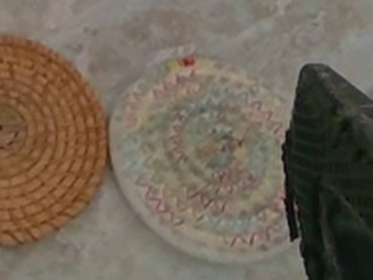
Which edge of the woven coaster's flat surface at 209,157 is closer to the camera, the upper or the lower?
Lower
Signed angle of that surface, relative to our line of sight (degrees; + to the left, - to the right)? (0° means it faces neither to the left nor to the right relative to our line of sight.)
-18
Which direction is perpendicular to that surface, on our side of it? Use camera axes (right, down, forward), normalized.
x=0.26, y=-0.45, z=-0.86
